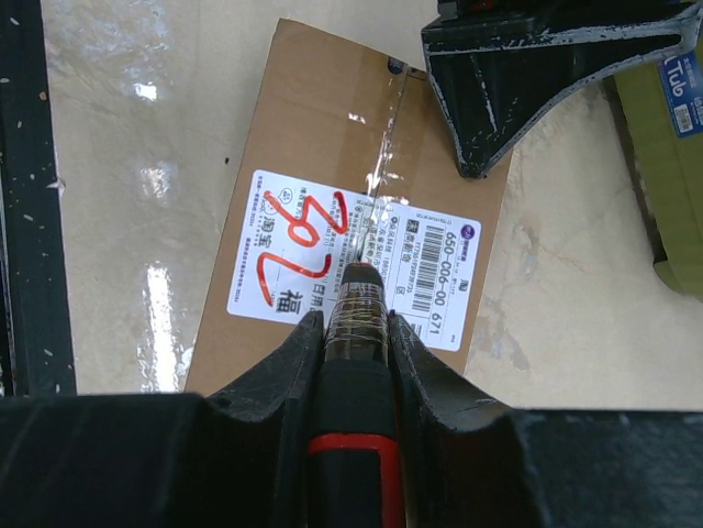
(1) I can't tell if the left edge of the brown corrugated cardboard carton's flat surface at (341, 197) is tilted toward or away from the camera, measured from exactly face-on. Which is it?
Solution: toward
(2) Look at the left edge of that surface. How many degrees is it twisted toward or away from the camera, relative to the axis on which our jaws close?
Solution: toward by 12 degrees
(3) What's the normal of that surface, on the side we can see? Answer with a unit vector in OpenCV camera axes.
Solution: [0.18, 0.02, -0.98]
